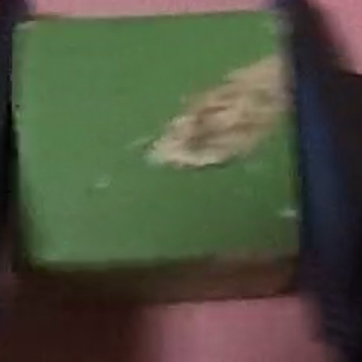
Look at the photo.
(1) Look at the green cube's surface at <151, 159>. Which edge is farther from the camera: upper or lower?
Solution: Upper.
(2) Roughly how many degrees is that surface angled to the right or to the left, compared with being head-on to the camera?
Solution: Left by 3 deg.
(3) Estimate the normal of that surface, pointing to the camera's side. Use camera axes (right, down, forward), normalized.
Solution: (-0.02, -0.21, -0.98)
